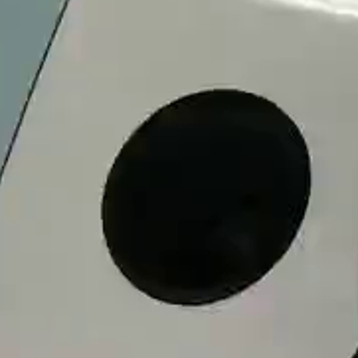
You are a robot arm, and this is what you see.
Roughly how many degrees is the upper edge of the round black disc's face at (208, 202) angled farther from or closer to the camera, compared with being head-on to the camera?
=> 3 degrees closer
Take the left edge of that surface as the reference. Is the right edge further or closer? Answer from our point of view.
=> Closer
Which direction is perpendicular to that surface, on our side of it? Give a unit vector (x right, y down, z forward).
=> x=-0.59, y=0.01, z=-0.81
